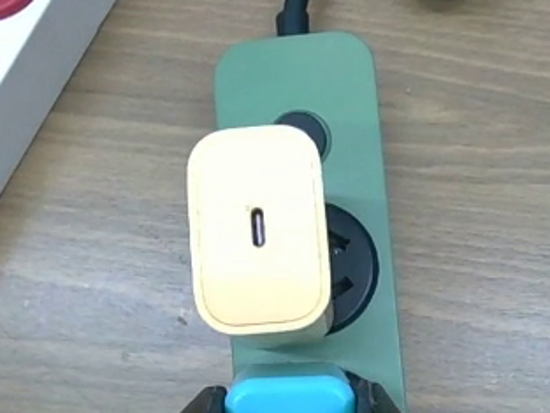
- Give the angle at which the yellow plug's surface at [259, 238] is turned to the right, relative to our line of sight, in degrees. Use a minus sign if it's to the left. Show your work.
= Normal (right, down, forward): (-0.10, -0.21, -0.97)
Result: -7
